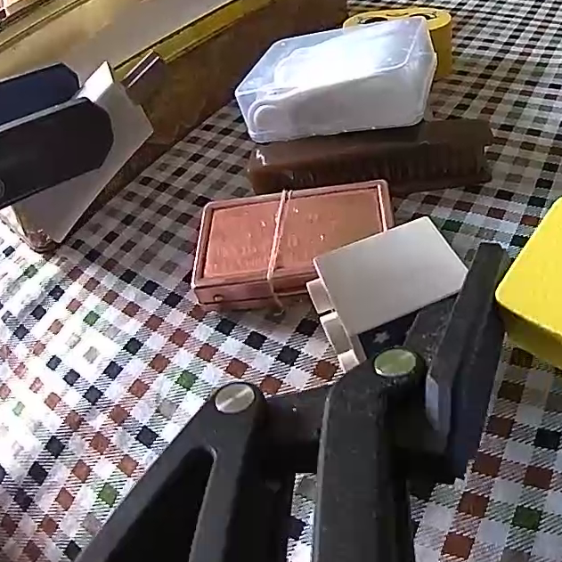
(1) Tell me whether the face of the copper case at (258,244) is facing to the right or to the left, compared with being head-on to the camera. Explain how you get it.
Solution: Normal (right, down, forward): x=-0.29, y=-0.63, z=-0.72
Result: left
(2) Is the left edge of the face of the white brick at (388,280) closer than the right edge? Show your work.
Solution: Normal (right, down, forward): x=-0.28, y=-0.66, z=-0.70
Result: no
